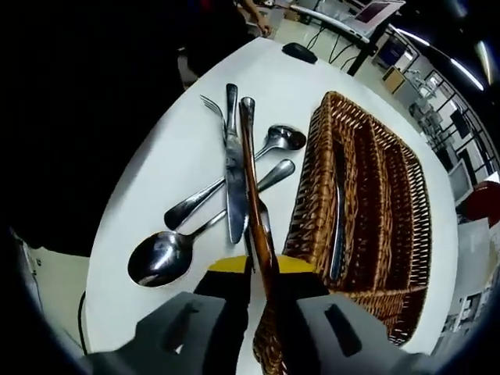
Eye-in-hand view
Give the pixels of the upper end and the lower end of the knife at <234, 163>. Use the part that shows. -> <232, 83> and <240, 243>
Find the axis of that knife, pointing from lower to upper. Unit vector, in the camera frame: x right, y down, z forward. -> [-0.10, -0.91, 0.40]
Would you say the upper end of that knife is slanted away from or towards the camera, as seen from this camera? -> away
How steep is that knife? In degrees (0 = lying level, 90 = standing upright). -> 3°
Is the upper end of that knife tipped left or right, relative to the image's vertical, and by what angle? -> 3° left
